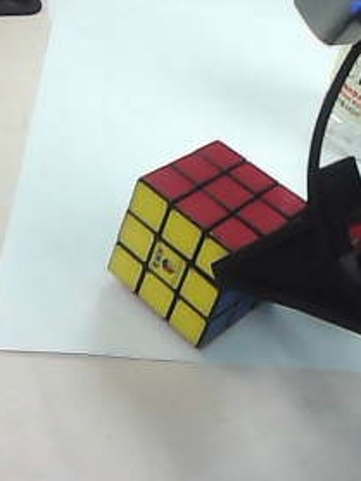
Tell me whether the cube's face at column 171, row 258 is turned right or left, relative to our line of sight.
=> left
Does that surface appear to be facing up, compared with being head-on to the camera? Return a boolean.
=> false
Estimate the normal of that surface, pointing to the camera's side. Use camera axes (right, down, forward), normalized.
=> [-0.67, 0.37, -0.65]
